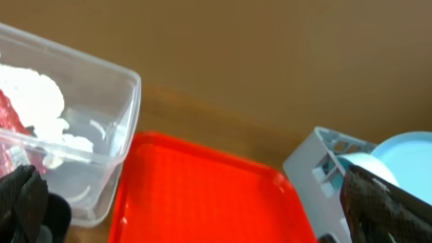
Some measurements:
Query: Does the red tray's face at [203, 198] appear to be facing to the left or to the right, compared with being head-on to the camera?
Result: right
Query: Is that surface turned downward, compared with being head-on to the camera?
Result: no
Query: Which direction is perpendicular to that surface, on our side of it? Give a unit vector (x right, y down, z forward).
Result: x=0.44, y=-0.73, z=-0.52
